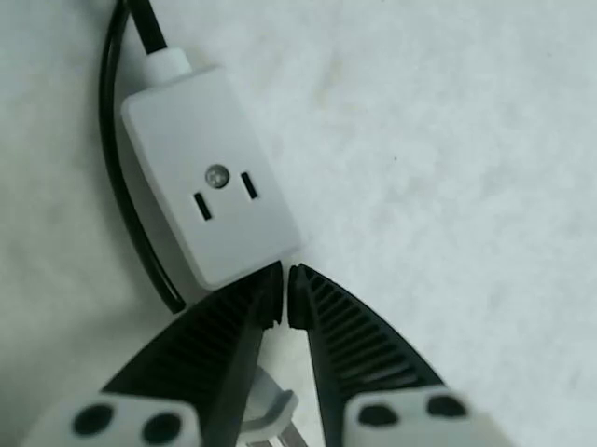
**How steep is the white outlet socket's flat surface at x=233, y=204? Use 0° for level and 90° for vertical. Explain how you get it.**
Normal (right, down, forward): [0.22, 0.00, -0.98]
Up: [0.17, 0.01, -0.99]
Result: 3°

